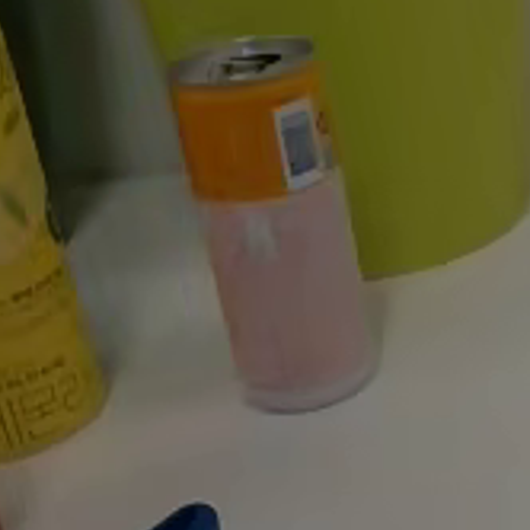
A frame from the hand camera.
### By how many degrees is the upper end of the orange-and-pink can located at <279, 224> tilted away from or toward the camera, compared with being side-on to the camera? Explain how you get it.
Ends: upper <230, 40>; lower <328, 406>
Axis, lower to upper (right, down, forward): x=-0.24, y=-0.87, z=-0.42
Result: 24 deg toward the camera

